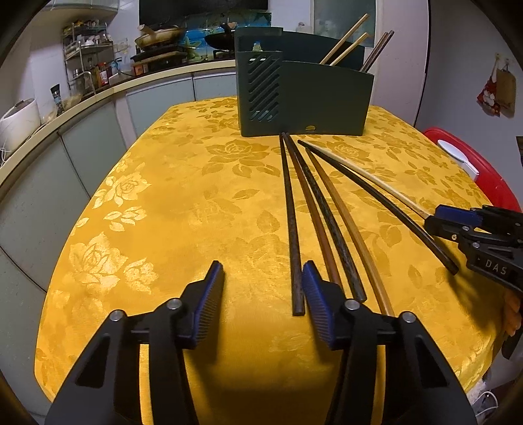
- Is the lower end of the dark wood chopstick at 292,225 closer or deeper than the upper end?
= closer
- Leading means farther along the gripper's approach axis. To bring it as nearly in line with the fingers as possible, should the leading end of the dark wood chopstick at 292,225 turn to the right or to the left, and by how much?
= turn it left by 2 degrees
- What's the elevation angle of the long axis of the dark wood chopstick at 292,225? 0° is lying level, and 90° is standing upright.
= 1 degree
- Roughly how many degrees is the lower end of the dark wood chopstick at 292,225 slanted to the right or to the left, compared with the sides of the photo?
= right by 6 degrees
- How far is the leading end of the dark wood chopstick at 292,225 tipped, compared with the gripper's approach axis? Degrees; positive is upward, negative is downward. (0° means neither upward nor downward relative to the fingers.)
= 30
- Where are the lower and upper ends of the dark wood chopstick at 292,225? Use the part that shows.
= 298,315 and 281,135
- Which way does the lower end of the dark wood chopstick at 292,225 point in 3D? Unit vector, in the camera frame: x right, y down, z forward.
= x=-0.03, y=0.69, z=-0.72
